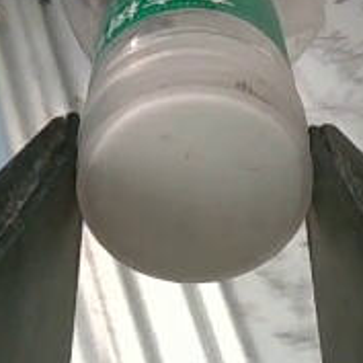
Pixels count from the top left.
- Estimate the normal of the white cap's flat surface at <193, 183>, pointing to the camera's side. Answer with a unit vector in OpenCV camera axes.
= (0.02, 0.46, -0.89)
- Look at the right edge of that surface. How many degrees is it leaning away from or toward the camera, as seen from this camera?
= away by 2°
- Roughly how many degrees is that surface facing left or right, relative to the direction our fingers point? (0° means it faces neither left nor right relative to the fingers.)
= right by 4°
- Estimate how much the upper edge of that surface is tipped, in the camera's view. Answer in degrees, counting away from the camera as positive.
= -28
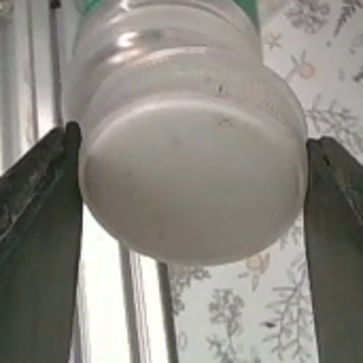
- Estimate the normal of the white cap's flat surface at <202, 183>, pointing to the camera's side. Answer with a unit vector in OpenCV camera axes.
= (-0.04, 0.61, -0.79)
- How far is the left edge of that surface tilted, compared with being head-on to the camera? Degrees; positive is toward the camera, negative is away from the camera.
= -1
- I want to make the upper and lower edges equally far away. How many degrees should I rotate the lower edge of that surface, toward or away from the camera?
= turn it toward the camera by 38°
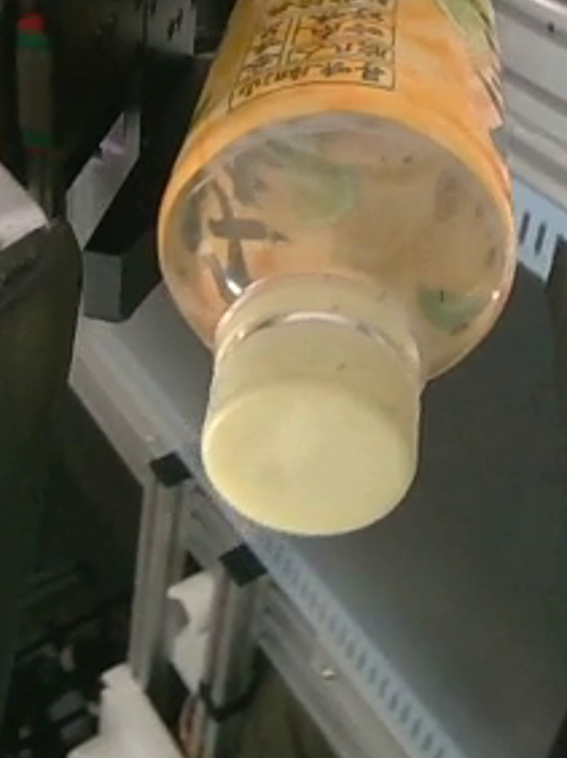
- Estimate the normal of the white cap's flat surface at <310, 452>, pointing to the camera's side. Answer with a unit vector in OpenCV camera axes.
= (-0.16, 0.56, -0.81)
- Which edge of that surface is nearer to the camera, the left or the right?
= right
